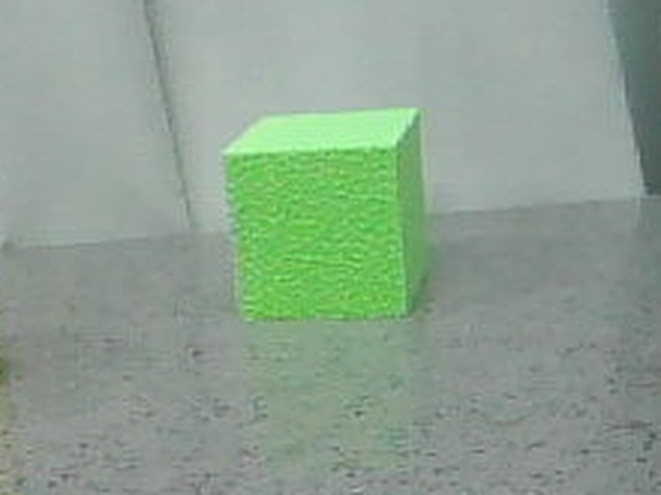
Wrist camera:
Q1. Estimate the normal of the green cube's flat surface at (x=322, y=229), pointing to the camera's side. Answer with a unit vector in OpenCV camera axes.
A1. (-0.16, 0.30, -0.94)

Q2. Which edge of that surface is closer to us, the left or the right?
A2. Right.

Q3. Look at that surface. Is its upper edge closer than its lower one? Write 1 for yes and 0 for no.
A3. 1

